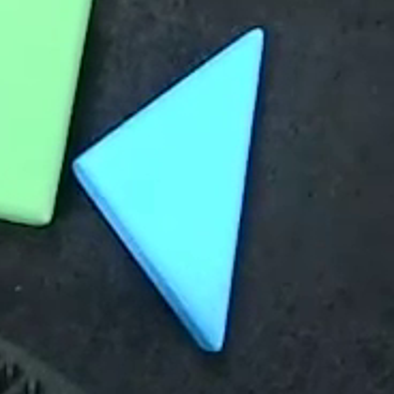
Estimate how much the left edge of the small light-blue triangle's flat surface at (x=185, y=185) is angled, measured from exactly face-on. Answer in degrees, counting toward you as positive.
16

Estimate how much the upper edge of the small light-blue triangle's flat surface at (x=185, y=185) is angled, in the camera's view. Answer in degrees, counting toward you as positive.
-5

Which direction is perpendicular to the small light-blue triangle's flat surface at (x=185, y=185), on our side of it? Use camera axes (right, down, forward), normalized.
(0.29, -0.07, -0.95)

